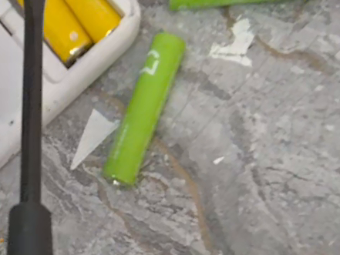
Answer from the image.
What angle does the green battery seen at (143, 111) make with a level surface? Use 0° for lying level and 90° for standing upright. 5°
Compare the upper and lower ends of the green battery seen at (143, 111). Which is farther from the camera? upper
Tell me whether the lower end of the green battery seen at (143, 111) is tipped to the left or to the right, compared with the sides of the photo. left
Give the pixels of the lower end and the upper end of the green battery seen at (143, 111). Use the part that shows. (116, 182) and (173, 34)
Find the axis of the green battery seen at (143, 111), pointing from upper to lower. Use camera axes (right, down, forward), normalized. (-0.33, 0.87, -0.37)
